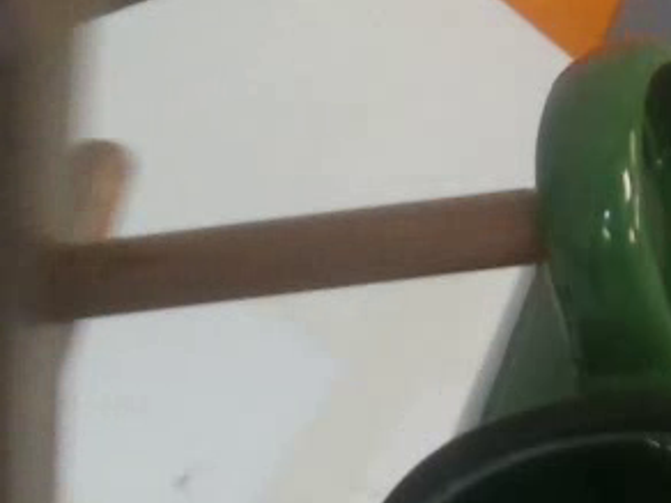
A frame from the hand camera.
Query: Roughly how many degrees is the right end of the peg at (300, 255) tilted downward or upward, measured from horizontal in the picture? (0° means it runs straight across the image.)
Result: 8 degrees up.
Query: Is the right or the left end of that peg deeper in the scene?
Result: Left.
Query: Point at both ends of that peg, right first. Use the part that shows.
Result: (538, 222) and (35, 293)
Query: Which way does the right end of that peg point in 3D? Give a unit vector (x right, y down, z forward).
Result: x=0.87, y=-0.14, z=-0.47
